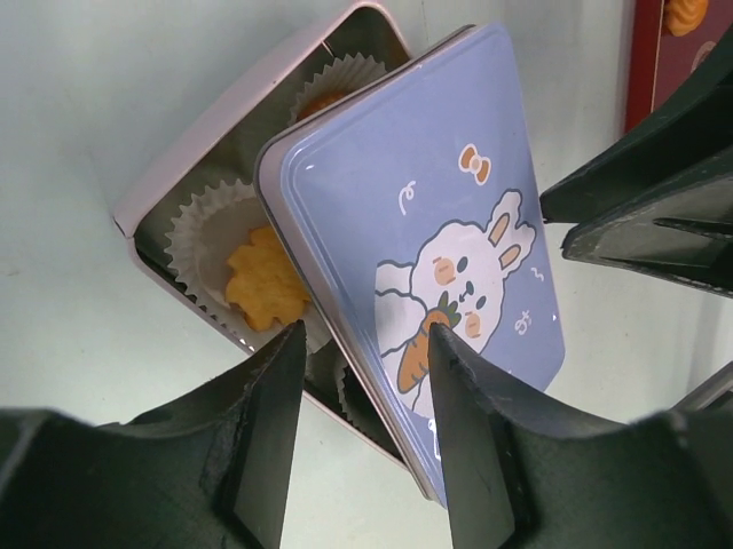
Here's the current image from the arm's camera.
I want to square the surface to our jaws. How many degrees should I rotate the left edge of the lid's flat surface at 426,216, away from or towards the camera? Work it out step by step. Normal (right, down, forward): [0.62, 0.20, -0.75]
Line between the fingertips: [1.00, -0.01, -0.01]
Result: turn it 39 deg away from the camera
